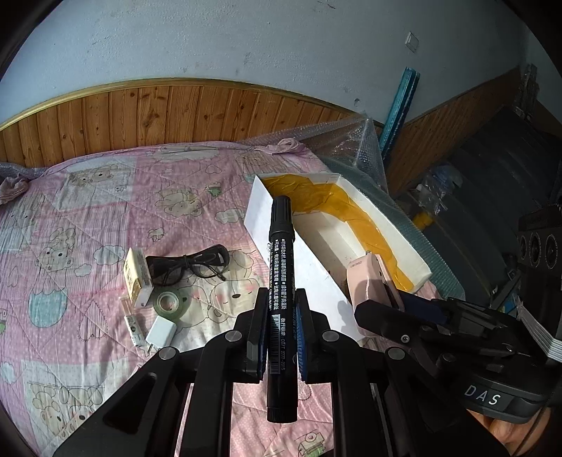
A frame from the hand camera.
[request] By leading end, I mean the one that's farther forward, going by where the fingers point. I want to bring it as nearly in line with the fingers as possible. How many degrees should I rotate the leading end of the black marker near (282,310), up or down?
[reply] Turn it 40° down
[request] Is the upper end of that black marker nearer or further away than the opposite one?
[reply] Further away
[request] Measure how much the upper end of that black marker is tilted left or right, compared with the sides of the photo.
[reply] 1° left
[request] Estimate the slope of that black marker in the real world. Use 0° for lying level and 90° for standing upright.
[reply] 9°
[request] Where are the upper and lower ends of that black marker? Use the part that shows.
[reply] (281,195) and (283,423)
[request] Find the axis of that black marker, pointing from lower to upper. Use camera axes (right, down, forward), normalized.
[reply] (-0.01, -0.80, 0.60)
